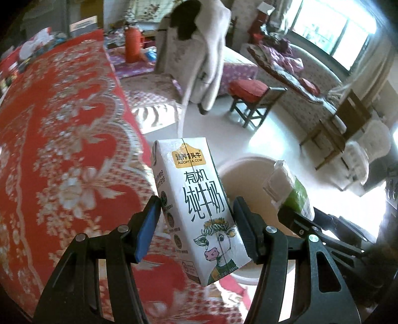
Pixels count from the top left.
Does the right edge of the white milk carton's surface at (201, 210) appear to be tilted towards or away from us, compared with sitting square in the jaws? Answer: away from us
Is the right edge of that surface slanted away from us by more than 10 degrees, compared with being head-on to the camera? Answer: yes
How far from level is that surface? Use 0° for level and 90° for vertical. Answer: 10 degrees
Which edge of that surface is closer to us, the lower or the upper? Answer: the lower edge
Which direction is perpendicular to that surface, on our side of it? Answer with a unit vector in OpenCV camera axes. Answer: [0.35, -0.44, -0.82]
